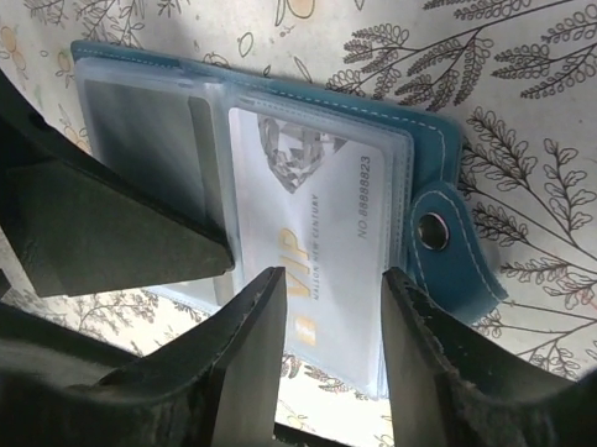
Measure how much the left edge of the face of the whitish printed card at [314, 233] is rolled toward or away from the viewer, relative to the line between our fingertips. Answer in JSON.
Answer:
{"direction": "away", "degrees": 32}
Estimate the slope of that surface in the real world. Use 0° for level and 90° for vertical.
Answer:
3 deg
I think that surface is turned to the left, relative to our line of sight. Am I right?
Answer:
Yes
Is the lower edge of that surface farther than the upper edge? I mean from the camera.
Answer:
Yes
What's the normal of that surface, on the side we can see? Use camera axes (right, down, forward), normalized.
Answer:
[-0.59, 0.43, -0.69]
